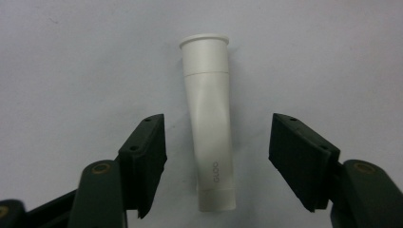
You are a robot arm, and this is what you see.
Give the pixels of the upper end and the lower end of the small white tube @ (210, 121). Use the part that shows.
(202, 34) and (218, 210)
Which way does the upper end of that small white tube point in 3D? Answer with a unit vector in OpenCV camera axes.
x=-0.09, y=-1.00, z=-0.03
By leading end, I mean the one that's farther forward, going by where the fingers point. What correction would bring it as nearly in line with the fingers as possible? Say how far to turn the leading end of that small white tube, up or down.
turn it down by 74°
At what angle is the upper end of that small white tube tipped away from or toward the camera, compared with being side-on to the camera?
toward by 5°
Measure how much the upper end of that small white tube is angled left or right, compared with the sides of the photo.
left by 5°
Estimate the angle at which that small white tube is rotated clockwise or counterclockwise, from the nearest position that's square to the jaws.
counterclockwise by 6°
